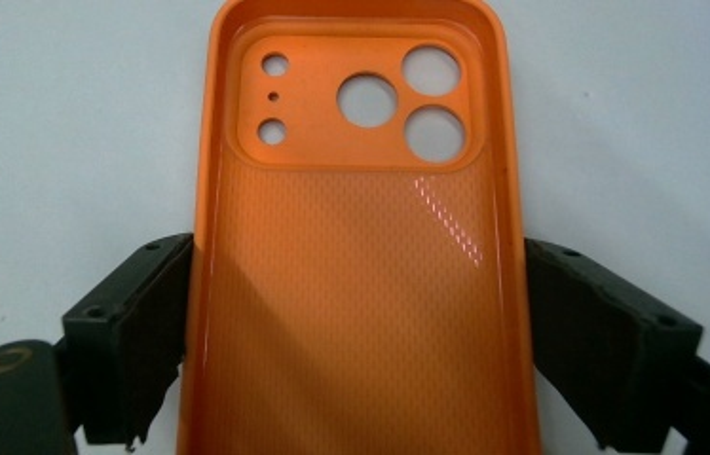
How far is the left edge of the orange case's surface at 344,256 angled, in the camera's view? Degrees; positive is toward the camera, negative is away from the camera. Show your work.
Normal (right, down, forward): [0.09, -0.24, -0.97]
Result: 4
